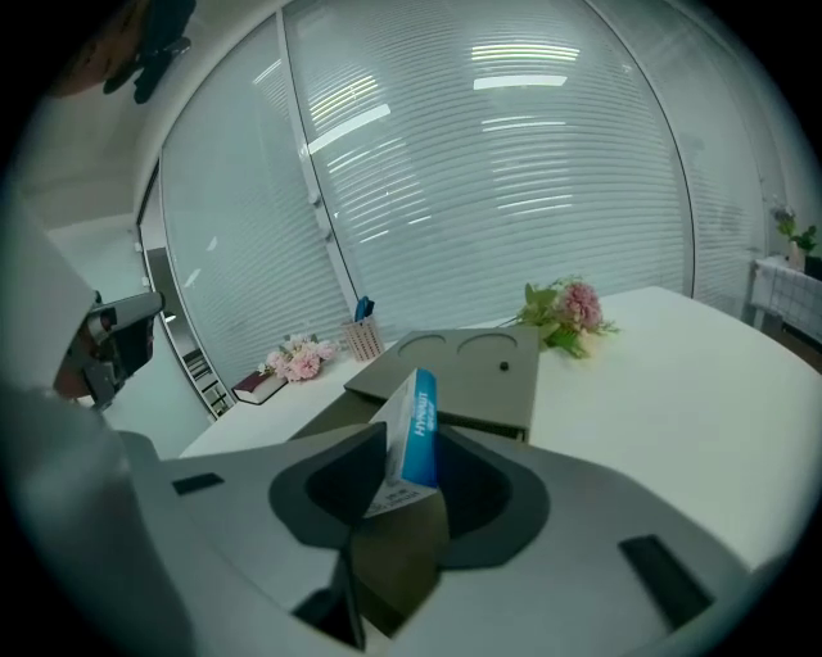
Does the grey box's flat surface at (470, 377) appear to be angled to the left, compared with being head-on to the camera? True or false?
true
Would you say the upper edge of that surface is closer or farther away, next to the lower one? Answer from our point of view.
farther away
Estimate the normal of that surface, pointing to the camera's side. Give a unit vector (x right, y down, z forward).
x=-0.29, y=-0.90, z=-0.32
